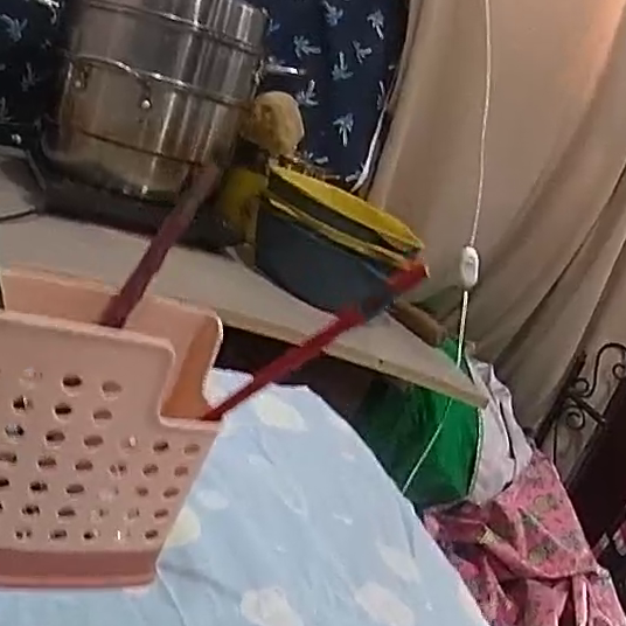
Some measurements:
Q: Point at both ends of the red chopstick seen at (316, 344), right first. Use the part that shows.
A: (426, 269) and (204, 419)
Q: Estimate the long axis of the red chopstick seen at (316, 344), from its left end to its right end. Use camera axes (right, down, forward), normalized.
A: (0.79, -0.56, -0.25)
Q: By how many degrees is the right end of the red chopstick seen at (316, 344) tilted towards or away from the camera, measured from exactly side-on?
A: 16° towards the camera.
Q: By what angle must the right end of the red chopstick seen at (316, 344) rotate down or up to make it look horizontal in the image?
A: Turn it 34° down.
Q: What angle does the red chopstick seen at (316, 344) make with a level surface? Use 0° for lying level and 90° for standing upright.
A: 63°.
